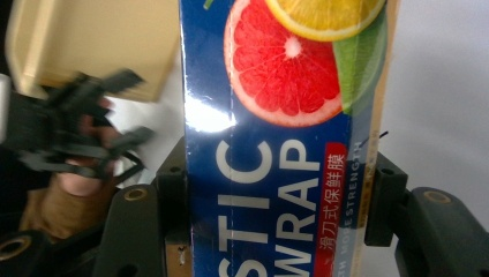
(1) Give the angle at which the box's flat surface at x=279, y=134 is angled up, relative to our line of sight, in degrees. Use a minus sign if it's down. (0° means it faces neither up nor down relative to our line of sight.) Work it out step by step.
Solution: Normal (right, down, forward): (-0.13, 0.25, -0.96)
Result: -13
